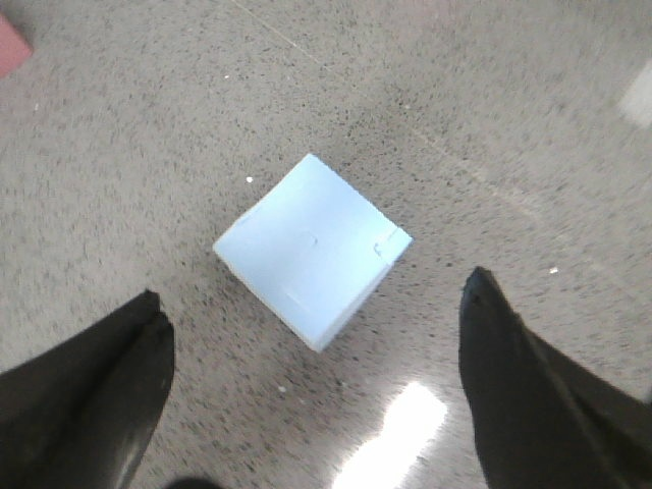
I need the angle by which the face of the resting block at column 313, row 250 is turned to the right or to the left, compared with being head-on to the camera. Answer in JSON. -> {"direction": "none", "degrees": 0}
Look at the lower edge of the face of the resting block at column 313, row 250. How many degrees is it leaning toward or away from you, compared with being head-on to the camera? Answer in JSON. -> {"direction": "toward", "degrees": 13}
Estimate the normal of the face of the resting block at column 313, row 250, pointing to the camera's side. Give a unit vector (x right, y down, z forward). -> [0.03, -0.24, -0.97]
